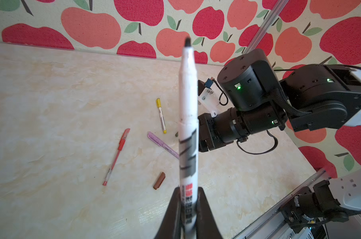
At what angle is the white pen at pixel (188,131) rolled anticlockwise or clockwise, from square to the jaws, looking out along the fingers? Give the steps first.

Ends: upper (187,37); lower (188,238)
Axis, lower to upper (right, down, forward): (-0.02, -0.95, -0.30)
Fingers: (0.04, -0.47, 0.88)
Result: 0 degrees

